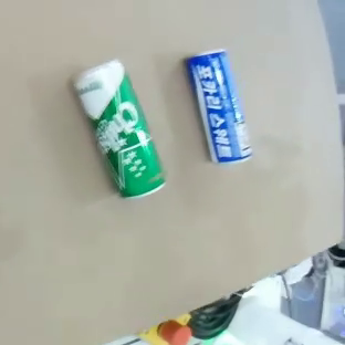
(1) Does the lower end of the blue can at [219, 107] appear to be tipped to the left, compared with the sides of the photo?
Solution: No.
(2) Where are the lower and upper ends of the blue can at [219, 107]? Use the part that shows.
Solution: [234, 162] and [201, 53]
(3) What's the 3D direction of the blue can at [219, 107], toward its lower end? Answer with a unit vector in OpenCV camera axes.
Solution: x=0.25, y=0.95, z=0.20
